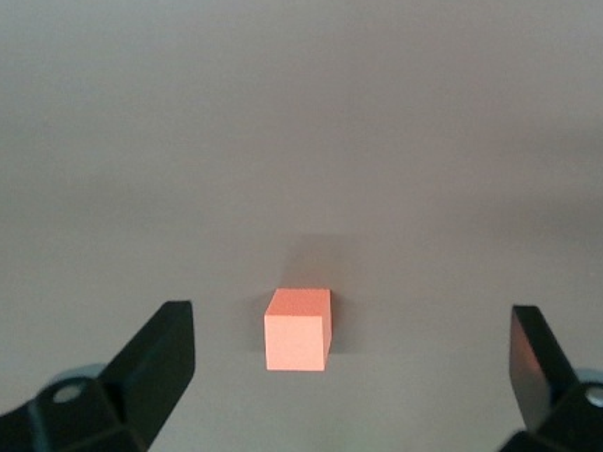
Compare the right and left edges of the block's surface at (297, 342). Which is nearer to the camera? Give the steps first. Normal (right, down, forward): x=-0.17, y=0.32, z=-0.93
Result: The right edge.
